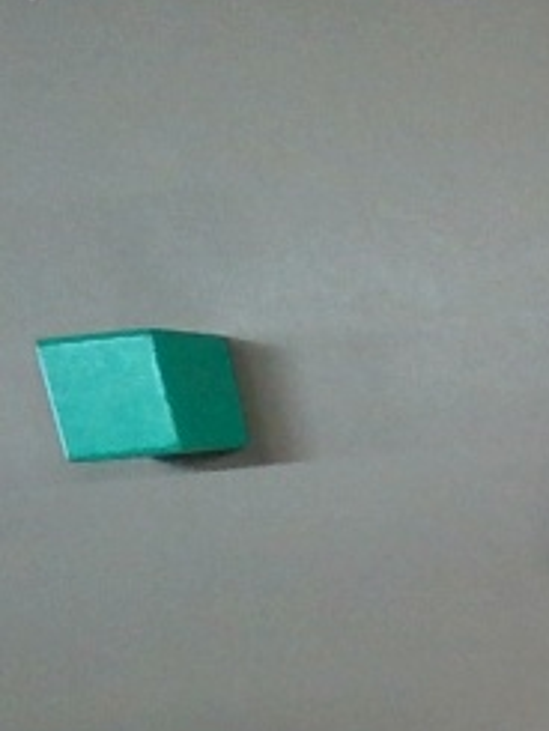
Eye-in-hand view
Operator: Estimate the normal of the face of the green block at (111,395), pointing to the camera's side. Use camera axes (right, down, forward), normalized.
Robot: [-0.43, 0.03, -0.90]
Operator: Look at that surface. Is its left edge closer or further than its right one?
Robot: further
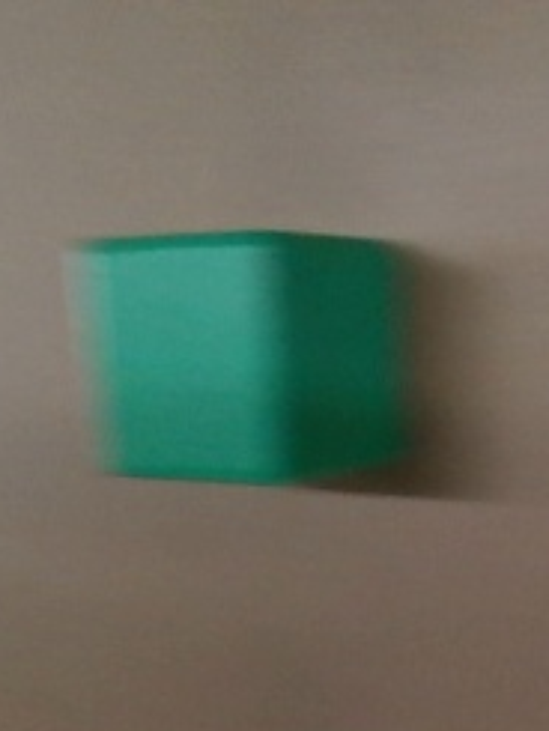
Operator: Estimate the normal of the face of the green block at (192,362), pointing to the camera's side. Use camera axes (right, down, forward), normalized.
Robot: [-0.53, 0.06, -0.84]
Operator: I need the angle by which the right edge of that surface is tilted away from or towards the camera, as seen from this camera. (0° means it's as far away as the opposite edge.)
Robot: towards the camera by 36°
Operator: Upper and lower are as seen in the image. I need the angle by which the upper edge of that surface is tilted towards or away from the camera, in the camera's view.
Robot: towards the camera by 4°
